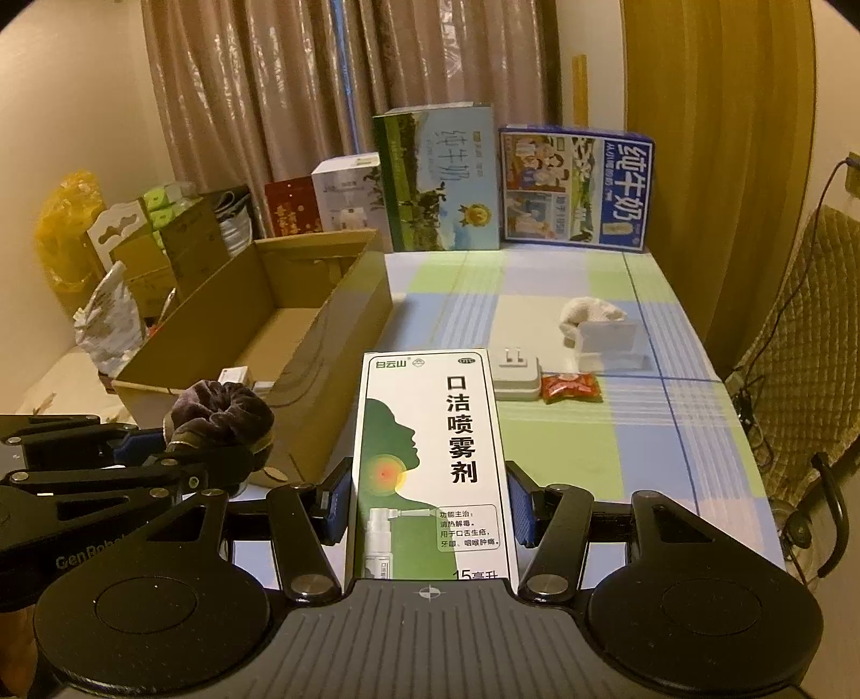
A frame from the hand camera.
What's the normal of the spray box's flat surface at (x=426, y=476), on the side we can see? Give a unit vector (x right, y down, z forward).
[-0.04, -0.69, -0.72]
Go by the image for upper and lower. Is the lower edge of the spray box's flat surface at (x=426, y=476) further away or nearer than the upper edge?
Nearer
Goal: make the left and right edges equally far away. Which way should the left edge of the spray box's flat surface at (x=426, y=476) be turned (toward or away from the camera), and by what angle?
Turn it toward the camera by 3 degrees
